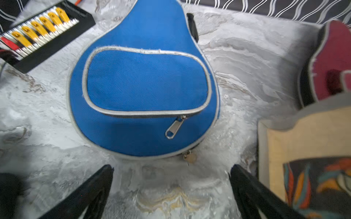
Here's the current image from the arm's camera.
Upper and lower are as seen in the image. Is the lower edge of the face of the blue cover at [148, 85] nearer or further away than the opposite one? nearer
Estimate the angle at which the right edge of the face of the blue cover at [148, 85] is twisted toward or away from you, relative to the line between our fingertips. 8 degrees away from me
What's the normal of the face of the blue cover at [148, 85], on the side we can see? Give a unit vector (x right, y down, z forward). (0.15, -0.29, -0.94)
